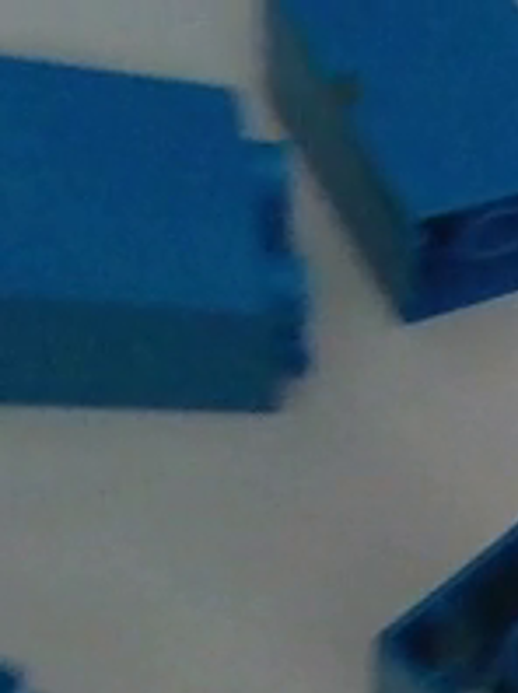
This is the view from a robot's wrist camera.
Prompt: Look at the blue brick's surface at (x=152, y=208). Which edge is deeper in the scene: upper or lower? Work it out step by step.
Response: Normal (right, down, forward): (-0.01, -0.42, -0.91)
Result: the upper edge

